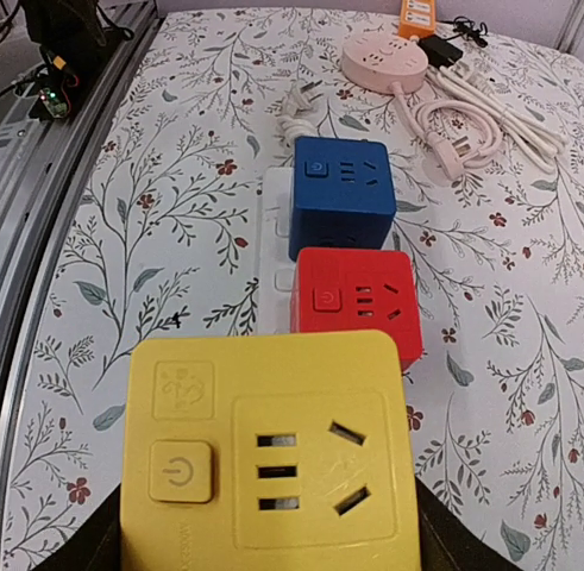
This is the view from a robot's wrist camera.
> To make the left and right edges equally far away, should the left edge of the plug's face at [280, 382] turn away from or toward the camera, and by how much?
turn it away from the camera by 2 degrees
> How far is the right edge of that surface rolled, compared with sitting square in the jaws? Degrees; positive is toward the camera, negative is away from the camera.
0
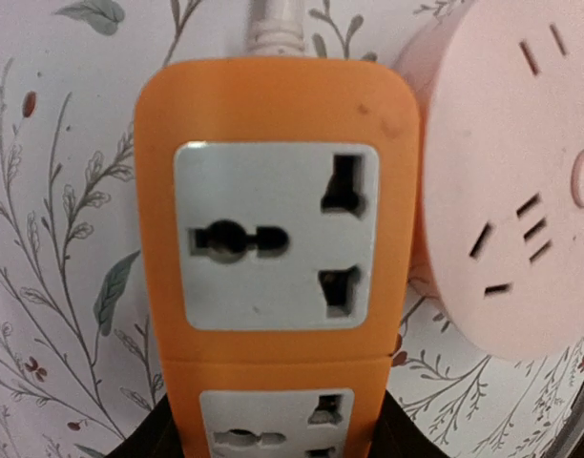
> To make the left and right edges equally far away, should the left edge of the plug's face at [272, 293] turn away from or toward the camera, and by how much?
turn it away from the camera by 1 degree
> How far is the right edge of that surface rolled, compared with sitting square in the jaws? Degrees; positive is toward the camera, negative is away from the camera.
-1
